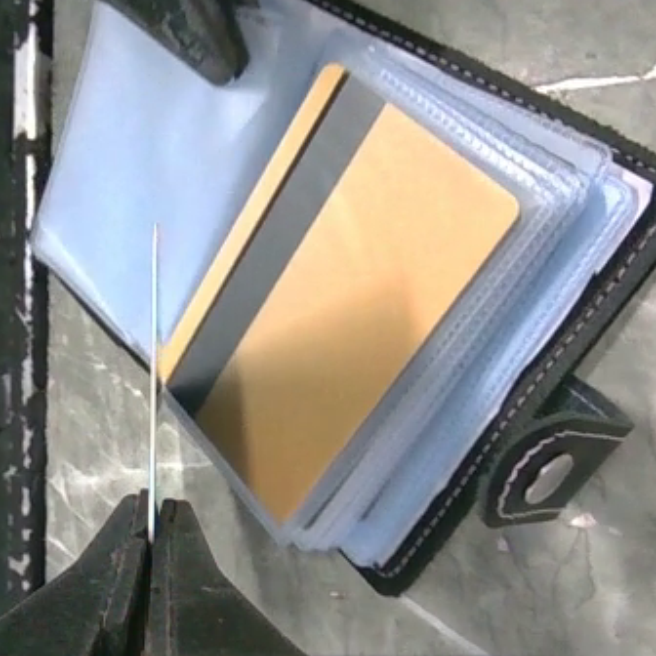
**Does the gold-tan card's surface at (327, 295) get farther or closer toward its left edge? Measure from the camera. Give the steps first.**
Normal (right, down, forward): x=-0.55, y=-0.03, z=-0.84
Result: farther

